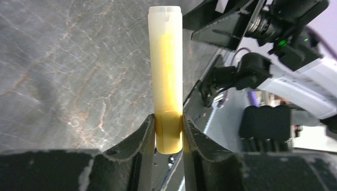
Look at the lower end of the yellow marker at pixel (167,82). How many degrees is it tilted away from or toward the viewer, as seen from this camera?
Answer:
18° away from the viewer
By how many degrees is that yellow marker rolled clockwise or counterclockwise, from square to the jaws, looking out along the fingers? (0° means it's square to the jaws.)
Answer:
1° counterclockwise
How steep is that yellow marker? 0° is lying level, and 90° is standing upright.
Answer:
12°
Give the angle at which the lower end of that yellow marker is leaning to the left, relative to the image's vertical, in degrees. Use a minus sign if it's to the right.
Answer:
-2
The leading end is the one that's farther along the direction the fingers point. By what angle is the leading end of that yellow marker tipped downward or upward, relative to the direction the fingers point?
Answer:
59° upward
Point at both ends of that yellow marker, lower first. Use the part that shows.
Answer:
(169,153) and (165,6)
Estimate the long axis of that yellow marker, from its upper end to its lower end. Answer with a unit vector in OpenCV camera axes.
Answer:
(0.03, 0.94, 0.33)
